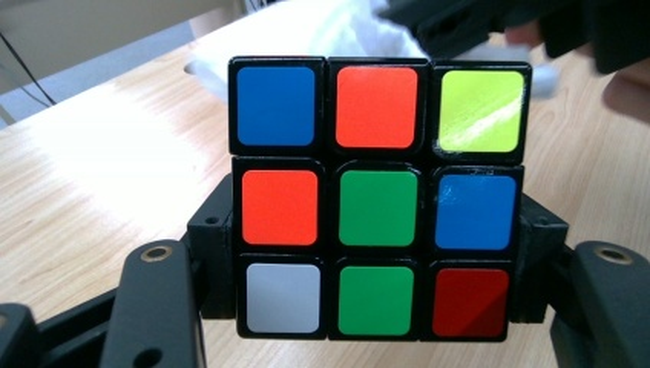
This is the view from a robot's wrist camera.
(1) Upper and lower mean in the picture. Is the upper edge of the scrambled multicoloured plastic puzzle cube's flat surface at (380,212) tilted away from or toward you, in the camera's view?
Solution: Toward
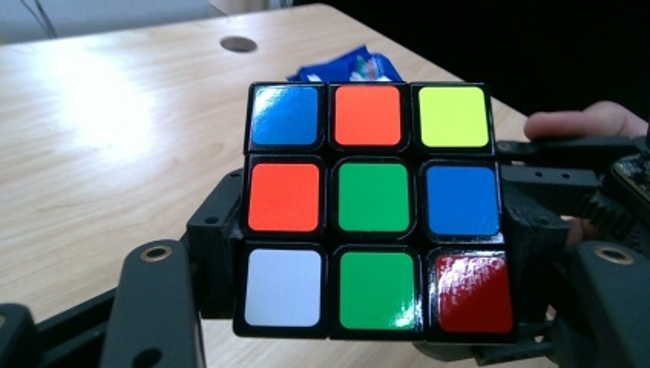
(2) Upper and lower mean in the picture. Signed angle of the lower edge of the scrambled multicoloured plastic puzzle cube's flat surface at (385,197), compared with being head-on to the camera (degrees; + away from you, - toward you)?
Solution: -10
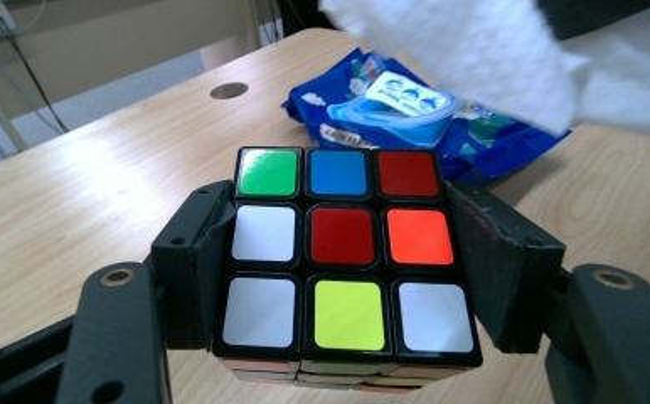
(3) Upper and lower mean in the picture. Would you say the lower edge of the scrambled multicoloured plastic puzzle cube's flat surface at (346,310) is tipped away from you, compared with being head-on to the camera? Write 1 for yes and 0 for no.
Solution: 0
